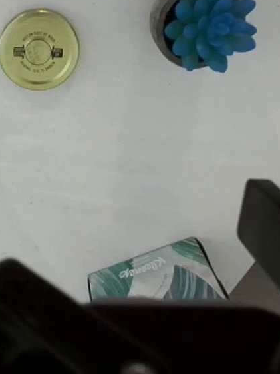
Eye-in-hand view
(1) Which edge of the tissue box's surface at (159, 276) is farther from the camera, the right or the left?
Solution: Left.
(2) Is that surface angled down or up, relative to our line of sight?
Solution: Up.
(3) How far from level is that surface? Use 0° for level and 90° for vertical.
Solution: 89 deg.
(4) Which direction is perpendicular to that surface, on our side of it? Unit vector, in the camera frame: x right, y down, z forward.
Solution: [-0.33, -0.76, -0.56]
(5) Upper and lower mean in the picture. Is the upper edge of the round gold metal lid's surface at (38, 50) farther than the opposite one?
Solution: No.
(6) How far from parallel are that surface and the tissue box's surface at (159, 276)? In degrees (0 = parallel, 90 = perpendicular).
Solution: 85 deg.
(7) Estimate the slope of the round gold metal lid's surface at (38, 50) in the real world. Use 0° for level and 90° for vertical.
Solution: 4 deg.
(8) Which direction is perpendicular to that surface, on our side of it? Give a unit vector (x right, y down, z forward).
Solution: [0.20, 0.45, -0.87]
